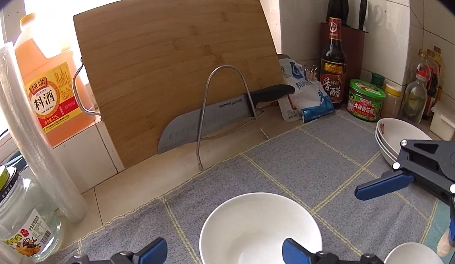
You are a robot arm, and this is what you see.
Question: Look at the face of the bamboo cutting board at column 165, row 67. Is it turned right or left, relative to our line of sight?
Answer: right

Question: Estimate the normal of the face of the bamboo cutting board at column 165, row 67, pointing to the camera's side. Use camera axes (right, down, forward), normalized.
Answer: [0.57, 0.04, -0.82]

